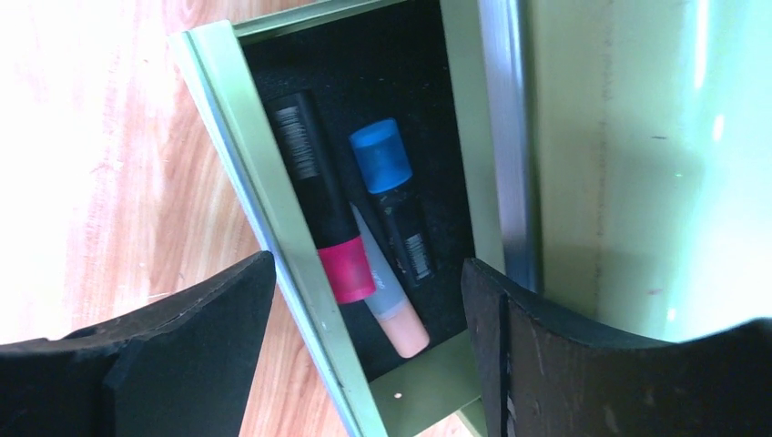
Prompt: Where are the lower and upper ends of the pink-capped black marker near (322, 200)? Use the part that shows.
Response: (357, 300) and (285, 95)

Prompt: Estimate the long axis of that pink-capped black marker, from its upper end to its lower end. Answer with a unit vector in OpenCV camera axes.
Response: (0.28, 0.91, 0.30)

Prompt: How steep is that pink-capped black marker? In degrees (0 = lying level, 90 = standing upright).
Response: 11 deg

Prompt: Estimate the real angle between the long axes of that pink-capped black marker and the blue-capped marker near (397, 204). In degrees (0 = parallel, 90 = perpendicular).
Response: 15 deg

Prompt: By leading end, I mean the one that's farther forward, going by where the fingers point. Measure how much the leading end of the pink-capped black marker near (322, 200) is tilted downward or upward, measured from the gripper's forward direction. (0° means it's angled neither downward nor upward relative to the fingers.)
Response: 58 deg up

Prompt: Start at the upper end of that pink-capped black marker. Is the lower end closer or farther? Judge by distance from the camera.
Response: farther

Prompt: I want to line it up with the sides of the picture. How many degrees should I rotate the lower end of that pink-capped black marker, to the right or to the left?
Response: turn it 19 deg left

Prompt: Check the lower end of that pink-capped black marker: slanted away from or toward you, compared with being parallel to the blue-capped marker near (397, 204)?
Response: toward

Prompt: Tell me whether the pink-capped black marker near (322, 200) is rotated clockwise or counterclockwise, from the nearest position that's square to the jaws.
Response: CCW

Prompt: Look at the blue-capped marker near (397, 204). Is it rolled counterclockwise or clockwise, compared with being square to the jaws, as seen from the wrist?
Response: CCW

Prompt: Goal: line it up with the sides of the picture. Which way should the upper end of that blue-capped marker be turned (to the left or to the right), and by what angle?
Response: turn it 19 deg right

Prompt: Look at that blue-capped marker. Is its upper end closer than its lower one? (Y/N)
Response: Y

